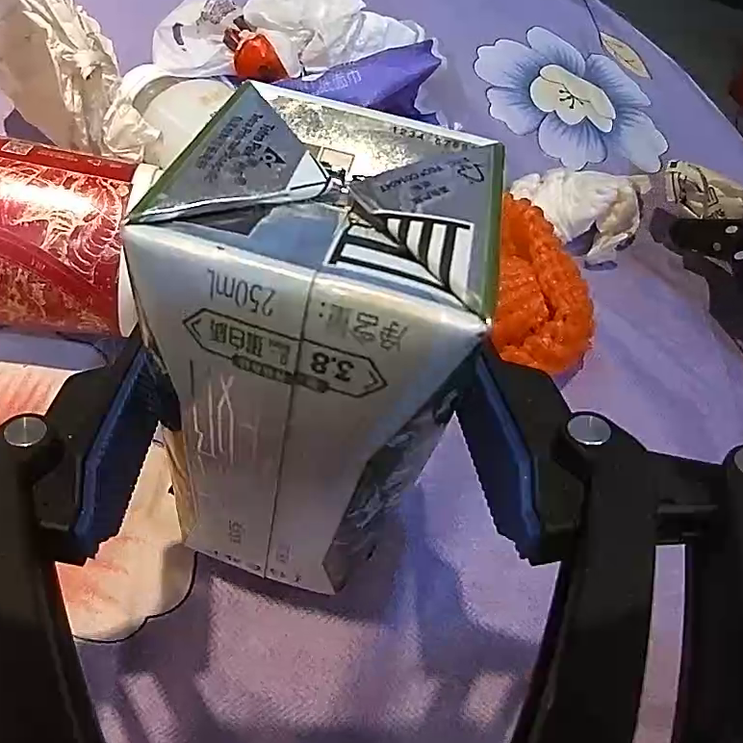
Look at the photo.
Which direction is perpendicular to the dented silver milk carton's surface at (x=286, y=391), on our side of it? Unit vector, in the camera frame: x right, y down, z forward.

[-0.19, 0.71, -0.68]

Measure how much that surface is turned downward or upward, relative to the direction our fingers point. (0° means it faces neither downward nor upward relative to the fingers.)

13 degrees downward

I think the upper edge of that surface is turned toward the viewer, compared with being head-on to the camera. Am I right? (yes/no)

yes

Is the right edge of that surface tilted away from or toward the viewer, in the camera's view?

toward the viewer

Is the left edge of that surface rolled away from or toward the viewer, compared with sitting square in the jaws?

away from the viewer

